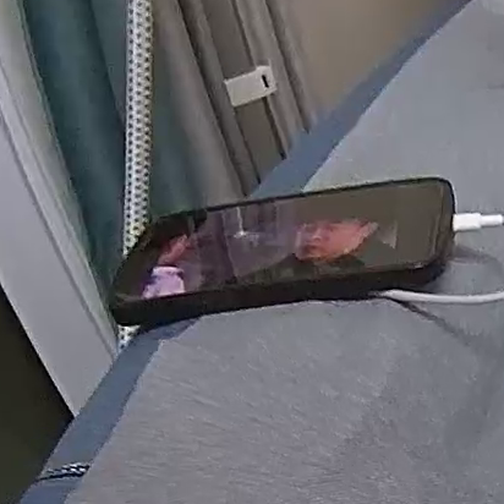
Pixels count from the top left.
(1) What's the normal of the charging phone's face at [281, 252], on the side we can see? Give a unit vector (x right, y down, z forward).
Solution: [-0.27, -0.82, -0.50]
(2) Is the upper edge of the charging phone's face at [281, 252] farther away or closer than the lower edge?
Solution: farther away
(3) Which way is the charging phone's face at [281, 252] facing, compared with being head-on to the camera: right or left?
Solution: left
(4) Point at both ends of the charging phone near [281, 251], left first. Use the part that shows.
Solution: [107, 280] and [458, 229]
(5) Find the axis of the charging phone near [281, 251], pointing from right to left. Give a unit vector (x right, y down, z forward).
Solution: [-0.94, 0.11, 0.31]
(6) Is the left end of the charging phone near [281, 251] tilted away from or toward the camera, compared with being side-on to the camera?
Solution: away
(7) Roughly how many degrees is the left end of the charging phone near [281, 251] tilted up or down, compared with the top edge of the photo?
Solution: 8° down
